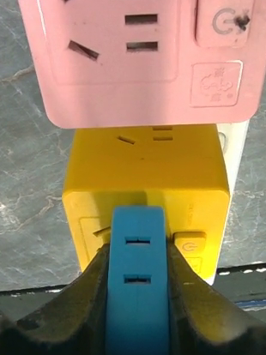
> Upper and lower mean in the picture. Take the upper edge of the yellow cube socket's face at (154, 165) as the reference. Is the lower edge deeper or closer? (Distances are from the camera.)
closer
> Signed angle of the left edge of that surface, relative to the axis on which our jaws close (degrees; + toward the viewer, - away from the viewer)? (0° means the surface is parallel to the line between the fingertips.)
0
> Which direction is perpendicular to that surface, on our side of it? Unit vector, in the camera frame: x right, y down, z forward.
x=-0.03, y=-0.61, z=-0.79
